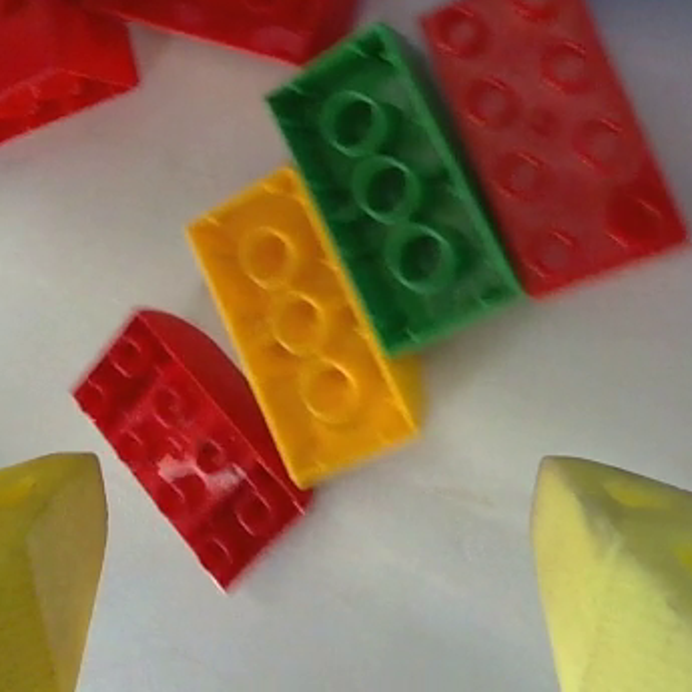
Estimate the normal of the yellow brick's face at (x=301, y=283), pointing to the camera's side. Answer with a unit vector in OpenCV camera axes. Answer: x=-0.34, y=0.16, z=-0.93
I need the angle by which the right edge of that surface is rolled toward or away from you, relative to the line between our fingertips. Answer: 22 deg toward me.
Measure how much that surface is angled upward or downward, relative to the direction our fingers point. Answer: 27 deg upward.
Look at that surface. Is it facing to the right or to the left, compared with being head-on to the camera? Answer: To the left.
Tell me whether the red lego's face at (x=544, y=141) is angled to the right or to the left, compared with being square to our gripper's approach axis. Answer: To the left.
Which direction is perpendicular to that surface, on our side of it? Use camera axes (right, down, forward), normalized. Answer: x=-0.36, y=0.15, z=-0.92
